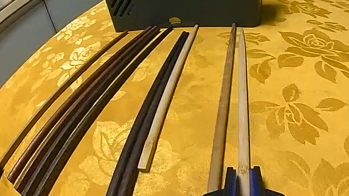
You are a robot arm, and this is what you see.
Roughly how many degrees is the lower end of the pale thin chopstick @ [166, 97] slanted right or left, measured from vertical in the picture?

left by 20°

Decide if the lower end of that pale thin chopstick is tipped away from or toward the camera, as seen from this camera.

toward

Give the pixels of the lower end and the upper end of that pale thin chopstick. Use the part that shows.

[143, 172] and [196, 25]

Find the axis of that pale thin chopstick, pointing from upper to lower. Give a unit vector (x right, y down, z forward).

x=-0.23, y=0.68, z=-0.69

